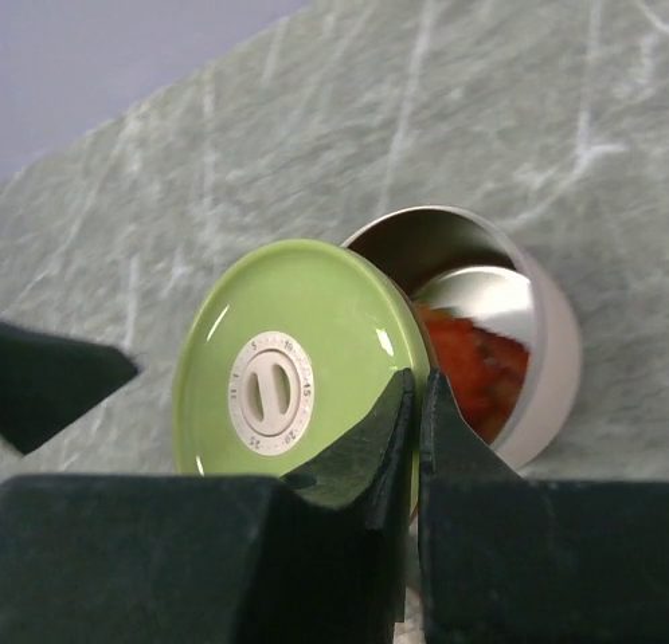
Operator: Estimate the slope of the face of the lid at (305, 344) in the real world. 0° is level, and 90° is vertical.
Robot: 9 degrees
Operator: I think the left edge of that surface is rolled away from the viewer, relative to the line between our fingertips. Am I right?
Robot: Yep
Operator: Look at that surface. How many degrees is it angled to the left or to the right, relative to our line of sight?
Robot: To the left by 44 degrees
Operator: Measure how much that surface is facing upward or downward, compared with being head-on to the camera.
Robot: Upward by 2 degrees
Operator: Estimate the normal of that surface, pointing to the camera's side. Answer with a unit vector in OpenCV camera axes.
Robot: (-0.66, -0.06, -0.75)
